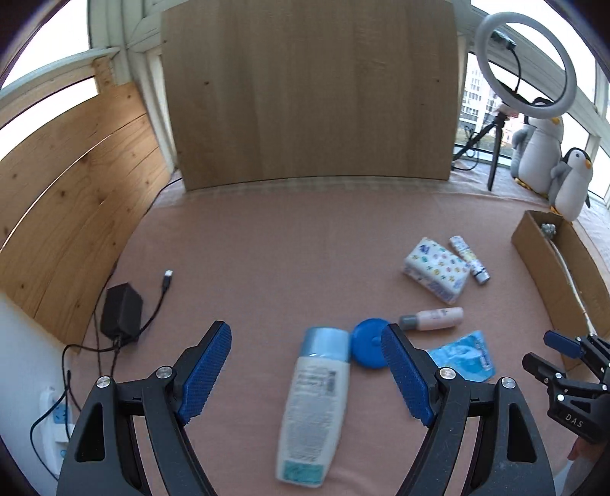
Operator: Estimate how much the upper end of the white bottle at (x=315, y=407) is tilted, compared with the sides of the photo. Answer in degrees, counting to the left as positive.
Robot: -11
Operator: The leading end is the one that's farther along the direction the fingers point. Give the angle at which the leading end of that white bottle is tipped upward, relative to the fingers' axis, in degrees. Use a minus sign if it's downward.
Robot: 38
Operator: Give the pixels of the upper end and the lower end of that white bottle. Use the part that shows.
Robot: (x=329, y=327) and (x=298, y=485)
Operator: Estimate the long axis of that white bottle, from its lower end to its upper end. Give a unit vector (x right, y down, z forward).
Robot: x=0.19, y=-0.76, z=0.62
